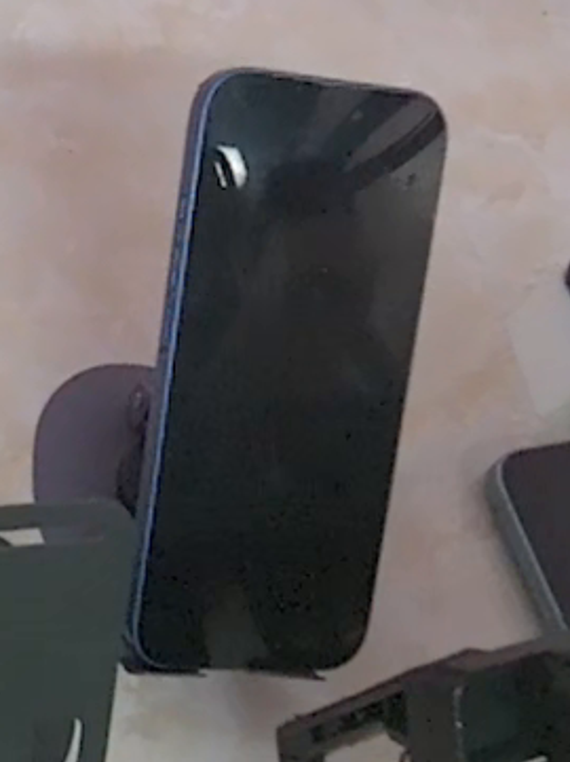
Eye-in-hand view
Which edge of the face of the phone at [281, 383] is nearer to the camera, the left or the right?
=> Left
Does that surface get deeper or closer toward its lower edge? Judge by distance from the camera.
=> Deeper
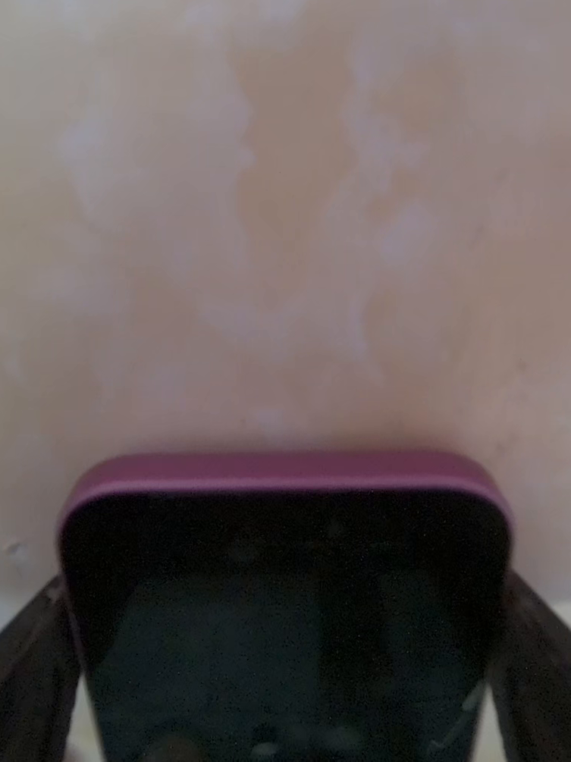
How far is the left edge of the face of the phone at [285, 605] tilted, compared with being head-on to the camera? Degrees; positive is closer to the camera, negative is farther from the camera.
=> 1
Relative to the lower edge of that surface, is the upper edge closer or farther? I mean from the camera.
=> Closer
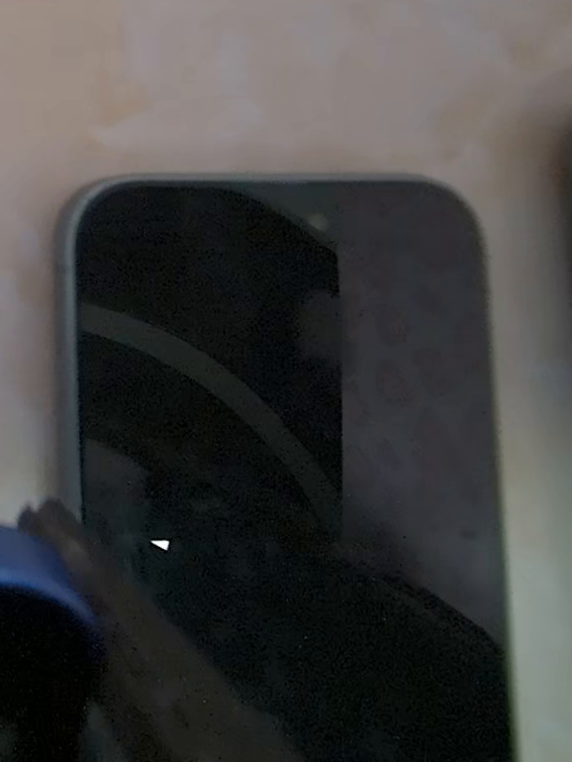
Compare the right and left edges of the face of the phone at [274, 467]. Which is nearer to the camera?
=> Left
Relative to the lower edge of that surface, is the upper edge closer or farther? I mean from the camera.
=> Closer
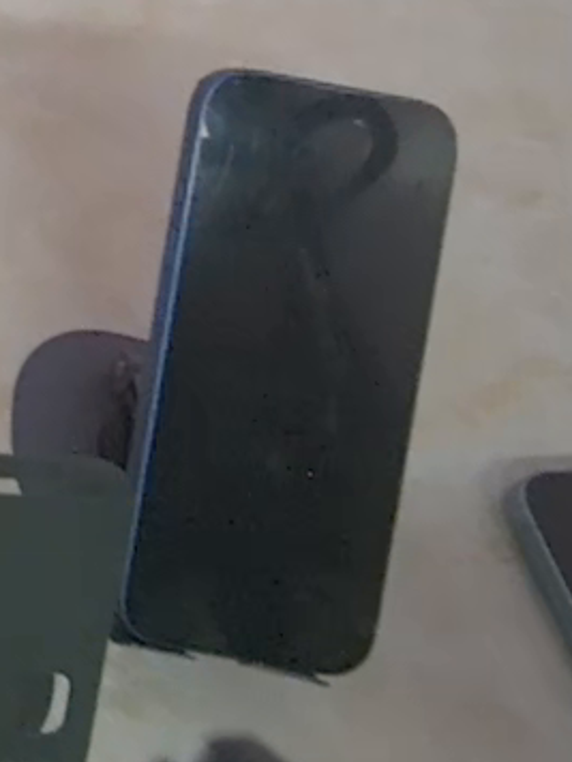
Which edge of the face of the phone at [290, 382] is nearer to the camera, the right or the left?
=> Left
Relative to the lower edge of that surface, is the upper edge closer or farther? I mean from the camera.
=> Closer
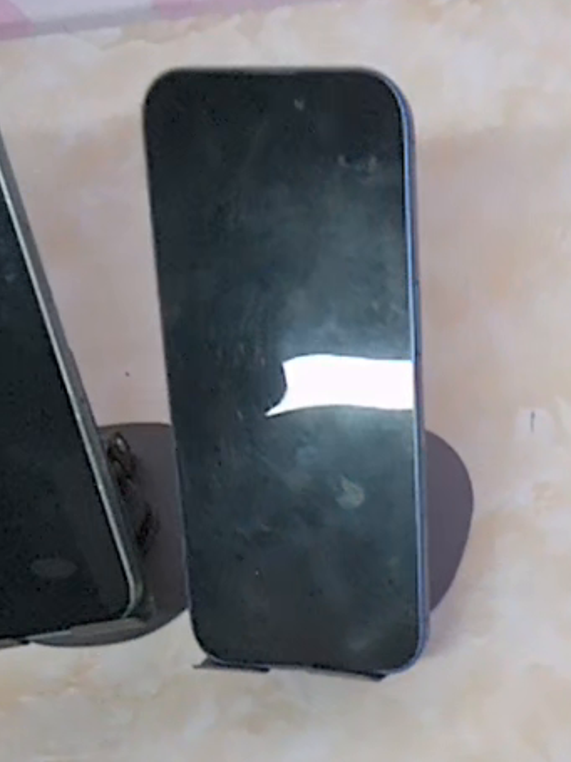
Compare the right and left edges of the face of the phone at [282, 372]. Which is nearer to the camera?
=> Right
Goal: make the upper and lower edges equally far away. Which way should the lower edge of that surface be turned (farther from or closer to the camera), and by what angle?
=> Turn it 1 deg closer to the camera
